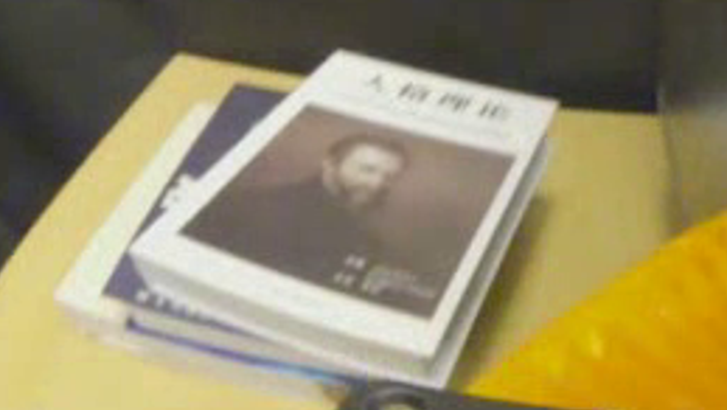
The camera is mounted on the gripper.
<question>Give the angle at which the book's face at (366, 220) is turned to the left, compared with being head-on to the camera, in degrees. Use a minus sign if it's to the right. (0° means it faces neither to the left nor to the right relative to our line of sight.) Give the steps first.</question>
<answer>Normal (right, down, forward): (-0.06, -0.70, -0.71)
Result: 5</answer>
